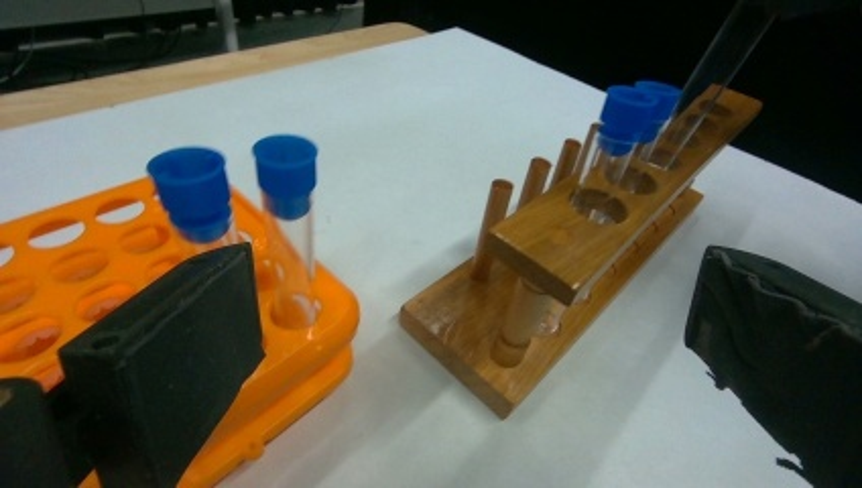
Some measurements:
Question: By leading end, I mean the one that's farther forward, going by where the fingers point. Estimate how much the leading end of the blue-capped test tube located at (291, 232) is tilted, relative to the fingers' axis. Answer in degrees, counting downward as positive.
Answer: 63

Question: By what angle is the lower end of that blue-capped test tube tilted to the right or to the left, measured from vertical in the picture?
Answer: Right by 4°

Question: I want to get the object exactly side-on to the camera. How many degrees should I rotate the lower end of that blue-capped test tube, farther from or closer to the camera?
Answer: Turn it closer to the camera by 46°

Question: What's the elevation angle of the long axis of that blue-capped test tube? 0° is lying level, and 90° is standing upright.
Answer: 89°

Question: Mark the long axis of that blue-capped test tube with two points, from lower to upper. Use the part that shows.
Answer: (298, 327) and (283, 135)

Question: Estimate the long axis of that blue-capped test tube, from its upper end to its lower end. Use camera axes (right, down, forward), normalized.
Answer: x=-0.16, y=0.71, z=0.69

